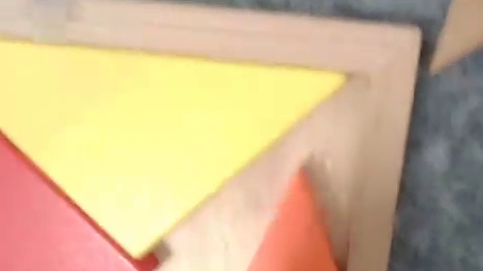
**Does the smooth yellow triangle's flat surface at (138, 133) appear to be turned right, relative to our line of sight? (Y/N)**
N

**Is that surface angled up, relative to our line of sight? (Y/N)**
N

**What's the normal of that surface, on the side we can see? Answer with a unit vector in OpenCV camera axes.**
x=-0.22, y=0.20, z=-0.95

